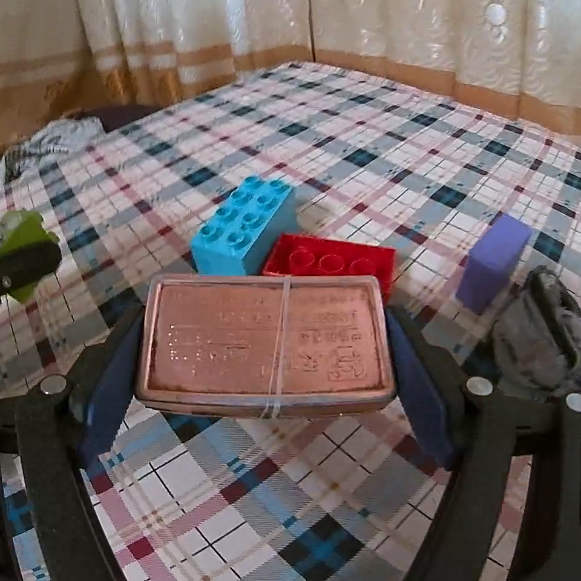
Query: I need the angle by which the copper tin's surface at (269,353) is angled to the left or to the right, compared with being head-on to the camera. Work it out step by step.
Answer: Normal (right, down, forward): [0.06, -0.49, -0.87]
Result: to the right by 1°
